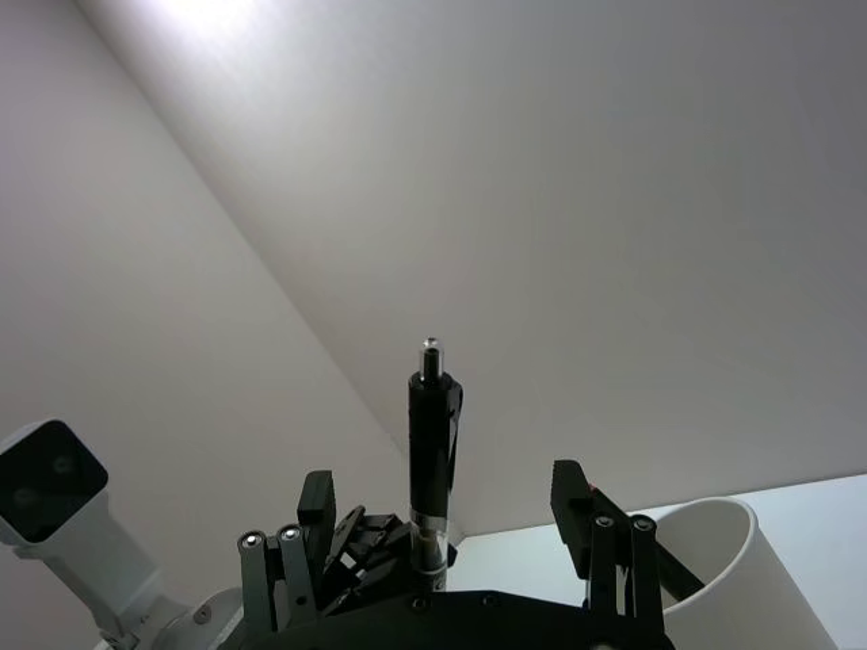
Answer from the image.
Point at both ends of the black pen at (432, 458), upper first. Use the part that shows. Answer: (434, 339) and (430, 589)
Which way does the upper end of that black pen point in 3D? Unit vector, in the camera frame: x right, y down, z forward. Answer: [0.01, -0.89, -0.46]
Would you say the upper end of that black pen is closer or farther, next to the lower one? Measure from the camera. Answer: closer
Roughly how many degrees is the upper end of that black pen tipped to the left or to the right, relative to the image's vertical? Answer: 1° right
